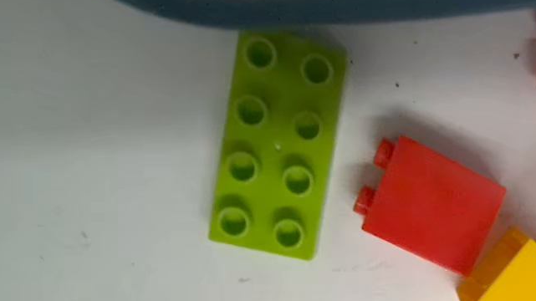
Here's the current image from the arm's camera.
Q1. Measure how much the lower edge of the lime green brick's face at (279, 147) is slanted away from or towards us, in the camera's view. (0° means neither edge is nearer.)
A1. 2 deg away from us

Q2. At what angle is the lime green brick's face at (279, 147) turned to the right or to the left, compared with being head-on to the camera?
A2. 12 deg to the left

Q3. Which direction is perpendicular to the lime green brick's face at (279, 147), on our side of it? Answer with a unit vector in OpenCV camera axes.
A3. x=-0.23, y=0.04, z=-0.97

